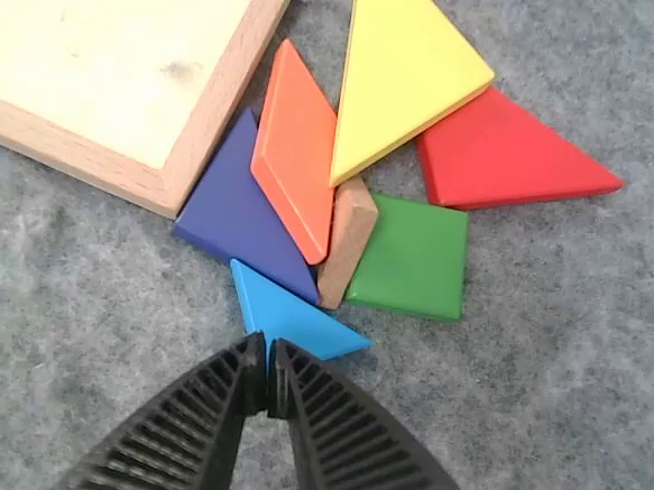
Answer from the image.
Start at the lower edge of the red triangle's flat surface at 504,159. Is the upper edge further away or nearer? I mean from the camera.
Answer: Further away
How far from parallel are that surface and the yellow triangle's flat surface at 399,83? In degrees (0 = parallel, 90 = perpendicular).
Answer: 4 deg
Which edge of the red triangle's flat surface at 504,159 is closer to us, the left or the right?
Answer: The left edge
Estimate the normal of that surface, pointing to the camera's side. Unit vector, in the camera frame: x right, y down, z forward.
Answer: x=0.14, y=-0.30, z=-0.94
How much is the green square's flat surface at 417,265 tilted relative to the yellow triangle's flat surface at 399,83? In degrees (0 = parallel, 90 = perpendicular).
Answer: 2 deg
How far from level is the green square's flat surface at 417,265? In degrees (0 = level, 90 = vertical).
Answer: 1 deg
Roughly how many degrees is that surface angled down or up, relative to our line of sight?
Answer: Up by 14 deg
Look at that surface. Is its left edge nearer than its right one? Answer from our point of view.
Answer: Yes
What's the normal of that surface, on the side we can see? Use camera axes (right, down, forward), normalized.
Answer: x=0.18, y=-0.26, z=-0.95
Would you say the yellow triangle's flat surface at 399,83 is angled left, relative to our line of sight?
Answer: No
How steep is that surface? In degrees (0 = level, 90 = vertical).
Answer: 1 deg
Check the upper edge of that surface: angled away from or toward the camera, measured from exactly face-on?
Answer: Away from the camera
